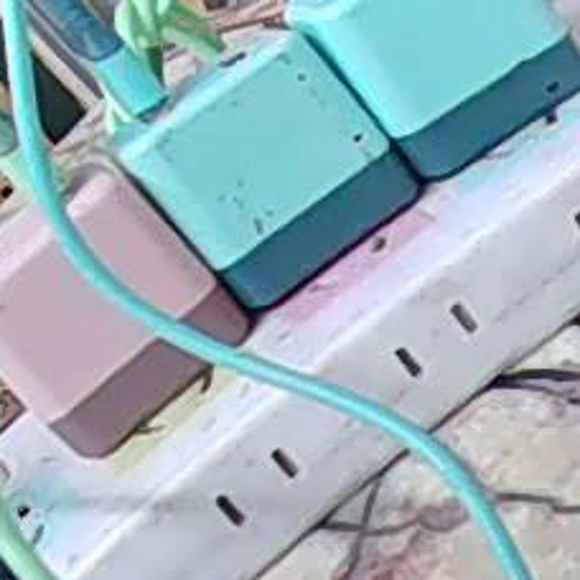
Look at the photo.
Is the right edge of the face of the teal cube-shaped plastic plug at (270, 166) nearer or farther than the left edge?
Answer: farther
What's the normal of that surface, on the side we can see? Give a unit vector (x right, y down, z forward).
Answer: [0.32, 0.17, -0.93]
